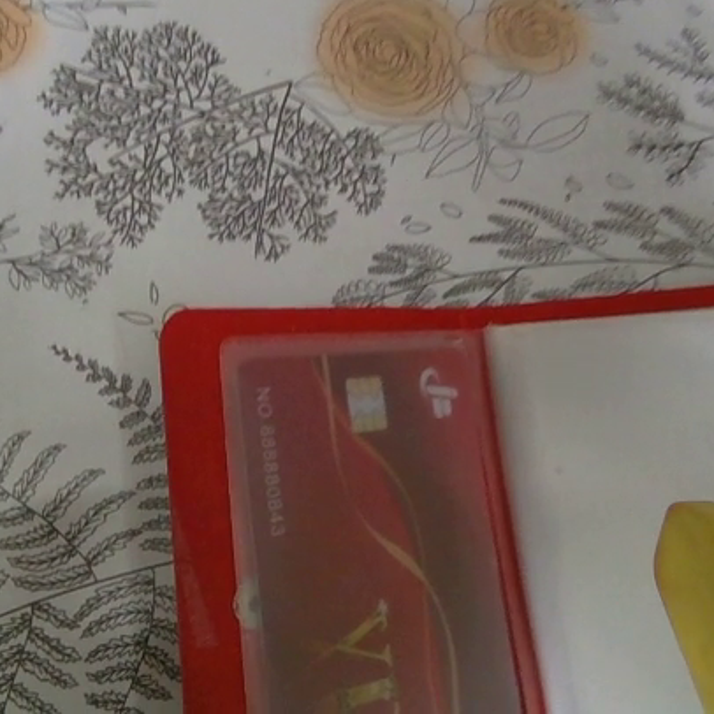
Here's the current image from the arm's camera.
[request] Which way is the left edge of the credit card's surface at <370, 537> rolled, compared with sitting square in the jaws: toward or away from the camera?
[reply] Toward
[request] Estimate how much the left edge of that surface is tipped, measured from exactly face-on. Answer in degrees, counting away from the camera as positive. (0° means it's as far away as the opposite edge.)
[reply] -29
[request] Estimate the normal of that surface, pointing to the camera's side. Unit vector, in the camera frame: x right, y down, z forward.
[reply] [0.47, -0.18, -0.87]
